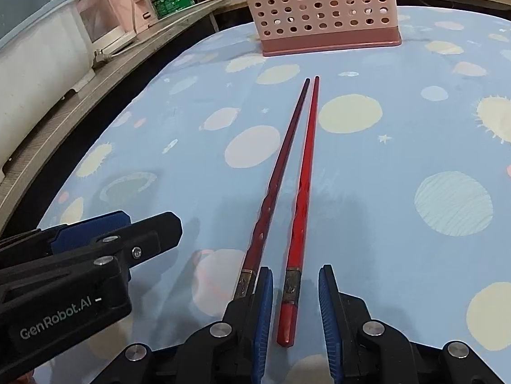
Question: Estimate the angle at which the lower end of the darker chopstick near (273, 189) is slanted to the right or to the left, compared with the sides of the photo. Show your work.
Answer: Ends: lower (241, 301); upper (308, 78)
Result: 17 degrees to the left.

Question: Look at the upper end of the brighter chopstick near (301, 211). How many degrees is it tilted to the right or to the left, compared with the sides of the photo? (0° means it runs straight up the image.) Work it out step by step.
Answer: Ends: upper (317, 76); lower (284, 347)
Result: 7 degrees to the right.

